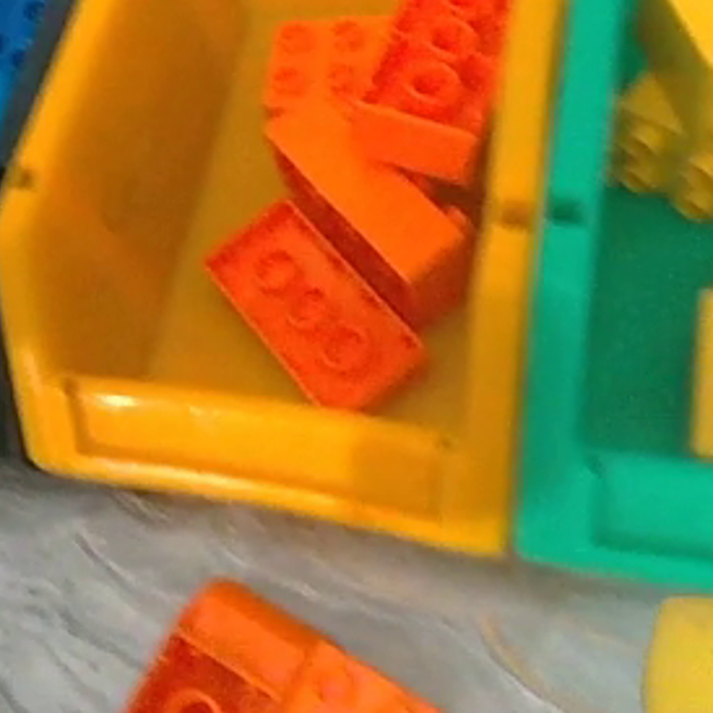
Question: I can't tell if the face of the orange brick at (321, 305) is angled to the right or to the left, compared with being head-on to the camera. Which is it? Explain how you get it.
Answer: Normal (right, down, forward): [-0.24, -0.33, -0.91]
Result: Left

